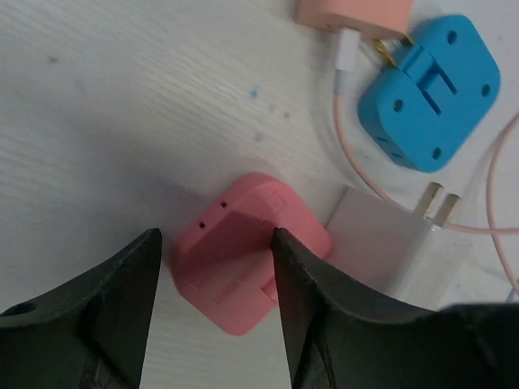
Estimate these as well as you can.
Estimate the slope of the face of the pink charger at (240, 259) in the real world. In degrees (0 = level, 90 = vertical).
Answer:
2 deg
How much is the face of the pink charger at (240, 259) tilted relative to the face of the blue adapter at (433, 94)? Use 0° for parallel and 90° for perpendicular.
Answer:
0 deg
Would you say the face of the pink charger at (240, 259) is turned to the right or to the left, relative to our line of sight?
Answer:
right
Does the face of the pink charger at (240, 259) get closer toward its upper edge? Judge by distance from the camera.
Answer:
yes
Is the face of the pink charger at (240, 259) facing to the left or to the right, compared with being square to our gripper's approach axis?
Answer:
right
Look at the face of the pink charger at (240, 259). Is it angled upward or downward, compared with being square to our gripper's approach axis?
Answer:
up
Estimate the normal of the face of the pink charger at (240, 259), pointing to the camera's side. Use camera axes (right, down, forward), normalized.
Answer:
(0.36, 0.27, -0.90)
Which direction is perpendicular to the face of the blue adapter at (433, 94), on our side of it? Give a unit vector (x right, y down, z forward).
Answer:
(0.36, 0.27, -0.89)
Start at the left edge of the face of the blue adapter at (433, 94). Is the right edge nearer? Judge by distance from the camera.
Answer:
no
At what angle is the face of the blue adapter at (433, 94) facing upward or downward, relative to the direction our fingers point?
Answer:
35 deg up
